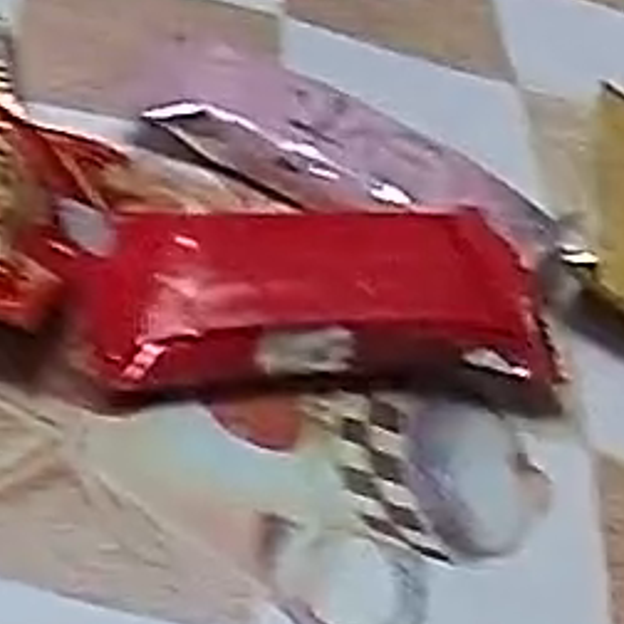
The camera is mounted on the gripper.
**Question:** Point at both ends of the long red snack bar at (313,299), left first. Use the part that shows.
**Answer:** (69,309) and (553,291)

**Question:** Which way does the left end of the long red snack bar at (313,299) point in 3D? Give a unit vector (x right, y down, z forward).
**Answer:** [-0.93, 0.04, -0.35]

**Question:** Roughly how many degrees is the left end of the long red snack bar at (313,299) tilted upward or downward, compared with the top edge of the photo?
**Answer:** 2° down

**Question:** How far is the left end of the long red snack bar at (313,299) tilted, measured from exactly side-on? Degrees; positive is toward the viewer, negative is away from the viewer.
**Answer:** 21

